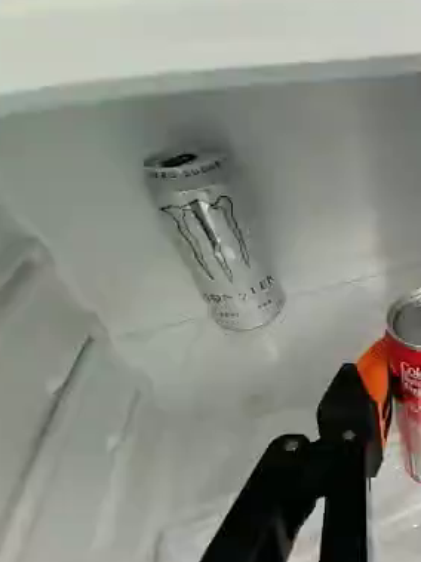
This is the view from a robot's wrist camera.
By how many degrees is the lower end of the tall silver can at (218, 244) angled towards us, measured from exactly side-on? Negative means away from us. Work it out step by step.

Ends: lower (258, 326); upper (173, 151)
Axis, upper to lower (right, down, forward): [0.36, 0.80, 0.47]
Result: -25

